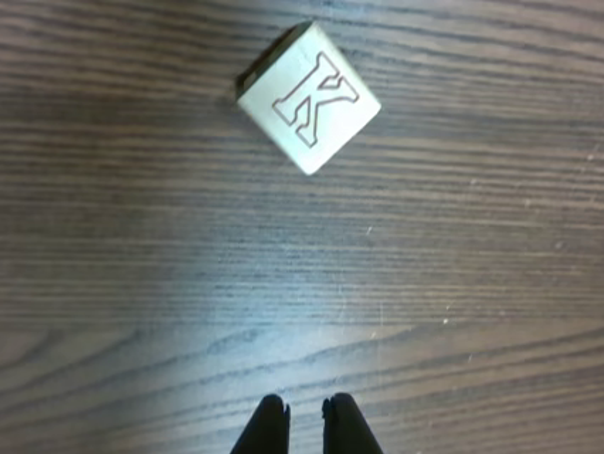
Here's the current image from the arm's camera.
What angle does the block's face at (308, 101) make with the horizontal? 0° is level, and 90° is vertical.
1 degree
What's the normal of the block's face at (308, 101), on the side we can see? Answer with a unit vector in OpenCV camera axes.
x=0.12, y=0.37, z=-0.92
